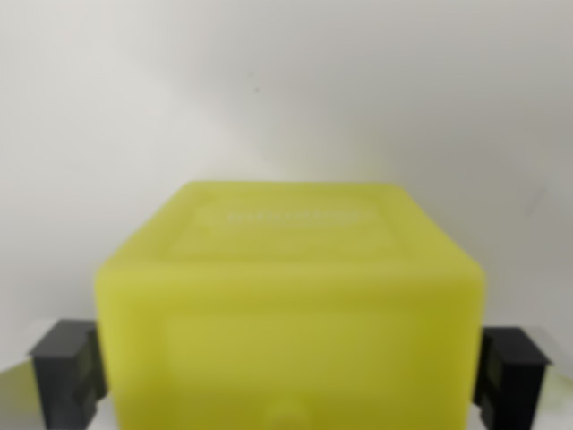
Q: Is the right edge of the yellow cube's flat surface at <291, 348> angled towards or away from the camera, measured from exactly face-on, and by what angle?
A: 1 degree towards.
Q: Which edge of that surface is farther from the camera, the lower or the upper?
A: Lower.
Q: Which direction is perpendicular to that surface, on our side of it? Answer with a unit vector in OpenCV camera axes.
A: x=-0.02, y=0.28, z=-0.96
